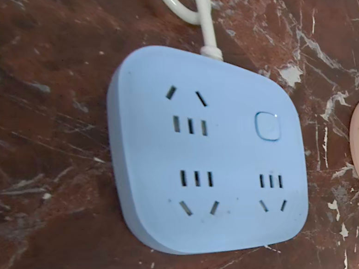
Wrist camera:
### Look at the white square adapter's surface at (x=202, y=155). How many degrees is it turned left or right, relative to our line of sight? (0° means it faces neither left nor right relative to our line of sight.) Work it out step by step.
Normal (right, down, forward): (0.30, -0.25, -0.92)
Result: right by 21 deg

